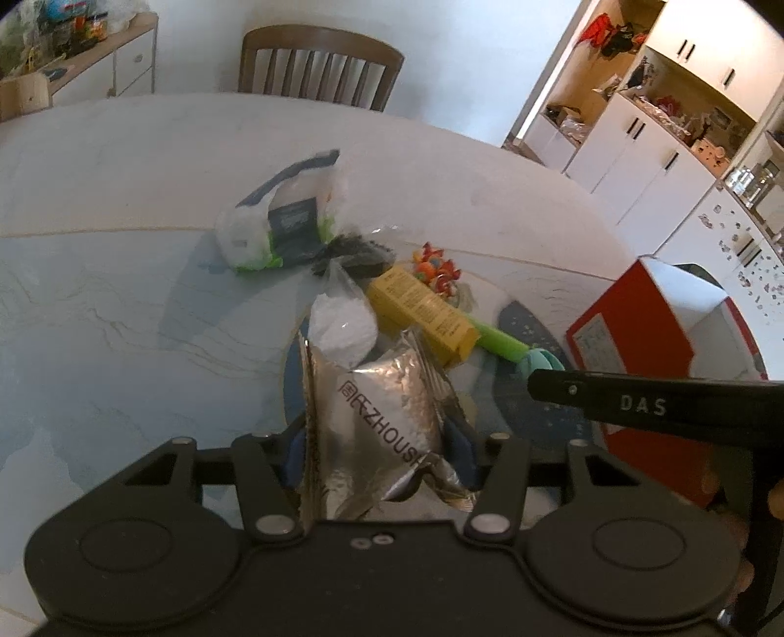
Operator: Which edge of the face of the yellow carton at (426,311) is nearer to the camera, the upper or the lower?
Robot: lower
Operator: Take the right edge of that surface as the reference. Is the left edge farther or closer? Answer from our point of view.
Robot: closer
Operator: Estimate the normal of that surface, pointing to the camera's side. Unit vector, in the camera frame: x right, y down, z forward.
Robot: (0.30, -0.57, -0.76)
